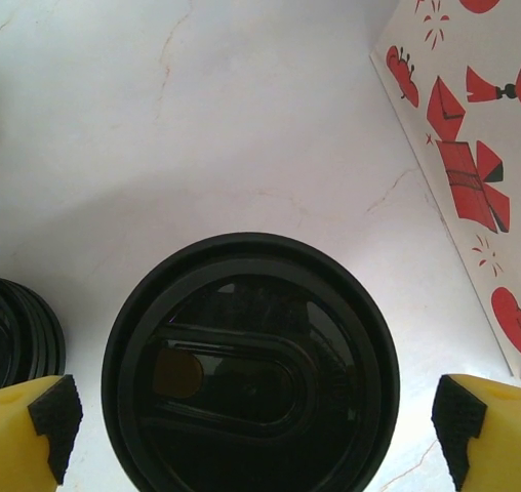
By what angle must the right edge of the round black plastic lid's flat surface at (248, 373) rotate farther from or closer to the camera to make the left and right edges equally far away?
turn it farther from the camera by 3°
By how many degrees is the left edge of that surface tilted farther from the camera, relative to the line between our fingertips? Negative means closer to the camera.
2
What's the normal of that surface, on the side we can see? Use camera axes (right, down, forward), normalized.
[-0.02, -0.15, -0.99]
